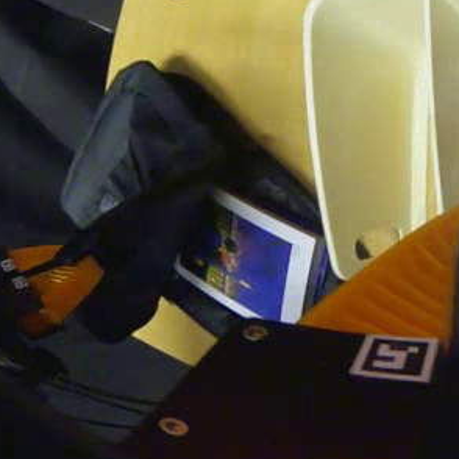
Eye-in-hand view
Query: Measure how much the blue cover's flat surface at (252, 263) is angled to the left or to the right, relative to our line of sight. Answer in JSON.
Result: {"direction": "left", "degrees": 42}
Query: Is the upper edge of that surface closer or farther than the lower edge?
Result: closer
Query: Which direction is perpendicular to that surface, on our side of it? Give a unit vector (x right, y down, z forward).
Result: [-0.68, 0.19, -0.71]
